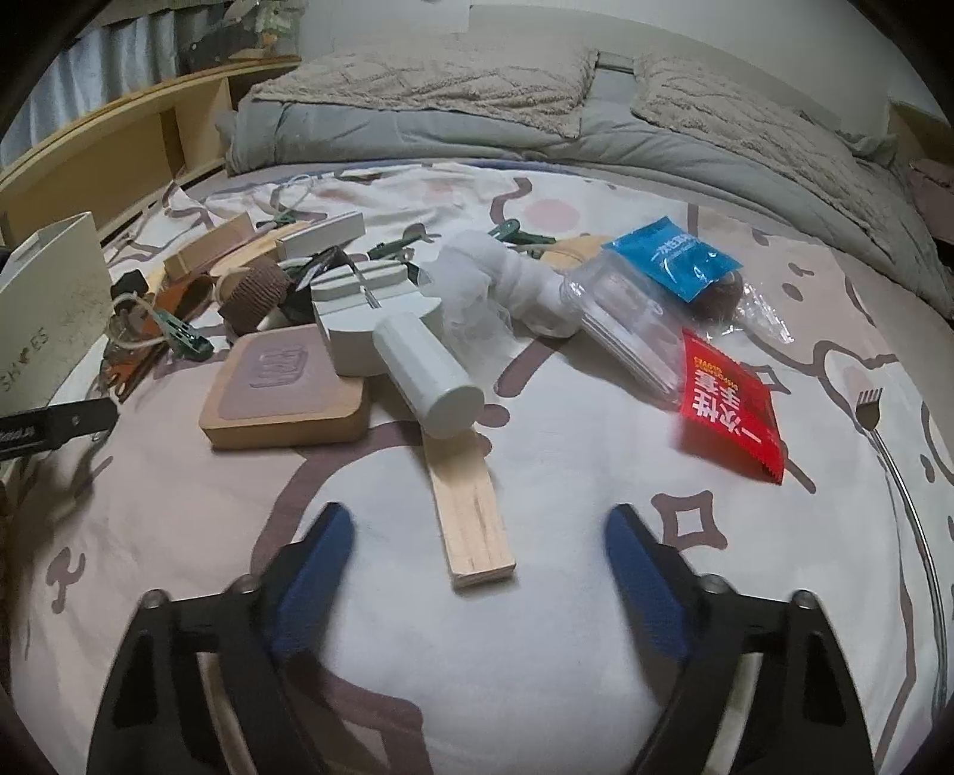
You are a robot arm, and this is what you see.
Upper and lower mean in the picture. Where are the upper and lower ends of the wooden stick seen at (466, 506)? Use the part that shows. (446, 429) and (487, 582)
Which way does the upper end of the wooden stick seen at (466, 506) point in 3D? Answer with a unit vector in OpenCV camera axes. [-0.25, -0.72, 0.65]
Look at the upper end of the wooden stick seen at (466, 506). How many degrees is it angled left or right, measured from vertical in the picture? Left by 15 deg
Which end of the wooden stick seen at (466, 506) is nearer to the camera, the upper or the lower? Lower
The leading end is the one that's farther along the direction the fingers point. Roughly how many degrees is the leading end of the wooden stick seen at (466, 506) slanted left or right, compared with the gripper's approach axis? Left by 18 deg
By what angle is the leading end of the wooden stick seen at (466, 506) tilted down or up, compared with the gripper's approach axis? Up by 37 deg
